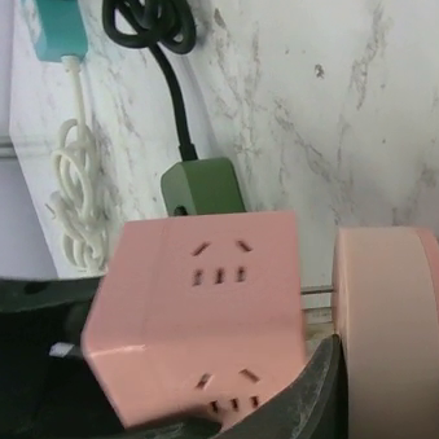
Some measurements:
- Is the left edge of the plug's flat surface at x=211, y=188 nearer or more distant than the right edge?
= Nearer
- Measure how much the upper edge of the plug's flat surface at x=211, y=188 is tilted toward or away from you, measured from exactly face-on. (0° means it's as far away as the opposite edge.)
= Away by 16 degrees
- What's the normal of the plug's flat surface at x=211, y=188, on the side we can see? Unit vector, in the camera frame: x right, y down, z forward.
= x=0.33, y=-0.22, z=-0.92
